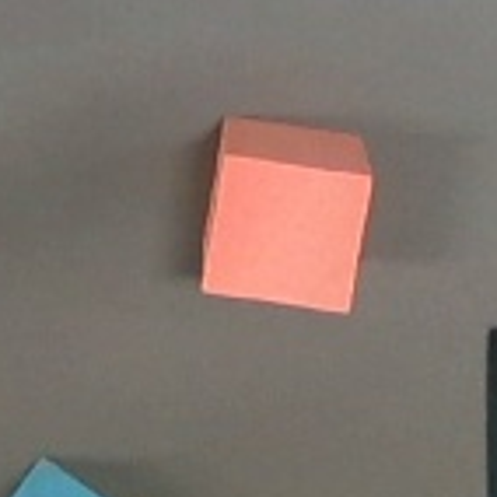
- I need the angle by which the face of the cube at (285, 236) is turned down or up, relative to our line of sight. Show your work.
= Normal (right, down, forward): x=-0.02, y=0.33, z=-0.94
Result: down by 19 degrees
